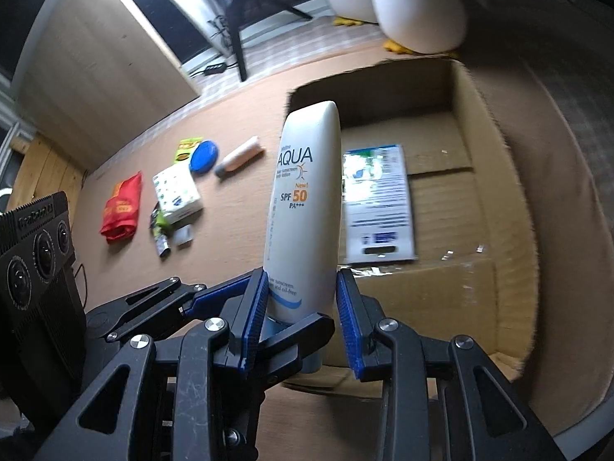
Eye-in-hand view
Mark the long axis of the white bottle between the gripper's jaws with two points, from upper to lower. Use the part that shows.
312,99 and 296,326
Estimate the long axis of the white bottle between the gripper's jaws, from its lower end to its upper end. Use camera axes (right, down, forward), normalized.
(0.07, -1.00, 0.05)
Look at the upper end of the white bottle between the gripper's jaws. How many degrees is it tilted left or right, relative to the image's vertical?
right by 4 degrees
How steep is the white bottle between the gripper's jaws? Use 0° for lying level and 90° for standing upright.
13 degrees
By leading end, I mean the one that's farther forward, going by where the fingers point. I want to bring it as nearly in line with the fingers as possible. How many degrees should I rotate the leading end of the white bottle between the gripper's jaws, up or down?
turn it down by 67 degrees
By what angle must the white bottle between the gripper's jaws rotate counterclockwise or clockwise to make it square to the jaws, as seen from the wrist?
turn it counterclockwise by 4 degrees
